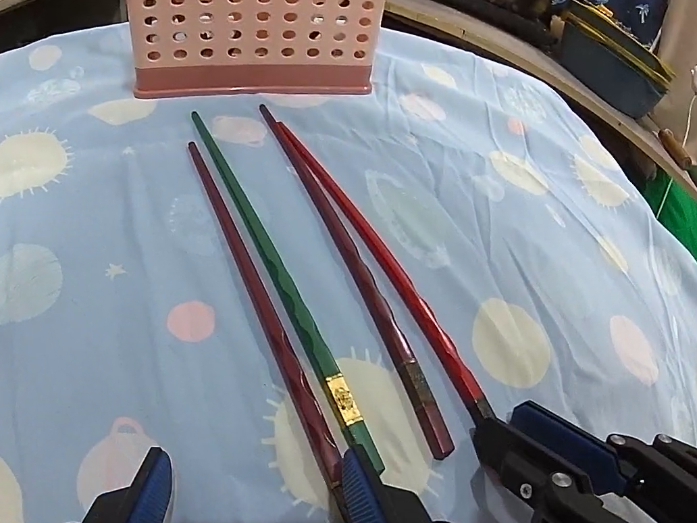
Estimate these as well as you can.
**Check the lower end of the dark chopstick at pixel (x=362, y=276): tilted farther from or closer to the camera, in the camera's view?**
closer

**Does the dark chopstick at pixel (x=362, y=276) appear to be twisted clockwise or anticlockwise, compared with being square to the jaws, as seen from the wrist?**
anticlockwise

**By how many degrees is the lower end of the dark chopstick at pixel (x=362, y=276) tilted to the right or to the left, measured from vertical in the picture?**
28 degrees right

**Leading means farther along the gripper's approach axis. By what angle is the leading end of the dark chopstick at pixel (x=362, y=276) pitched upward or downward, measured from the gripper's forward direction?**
46 degrees up

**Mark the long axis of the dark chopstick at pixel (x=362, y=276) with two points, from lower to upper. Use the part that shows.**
(x=446, y=457) and (x=260, y=105)

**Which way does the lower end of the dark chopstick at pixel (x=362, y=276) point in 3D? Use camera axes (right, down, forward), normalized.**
[0.39, 0.74, -0.55]

